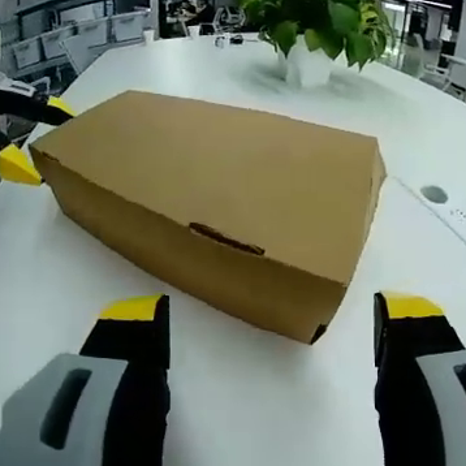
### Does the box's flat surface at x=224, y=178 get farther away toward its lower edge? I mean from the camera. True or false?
False

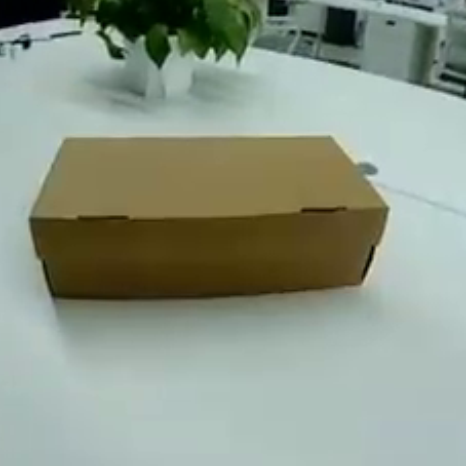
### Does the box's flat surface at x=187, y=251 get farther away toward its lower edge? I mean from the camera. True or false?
True

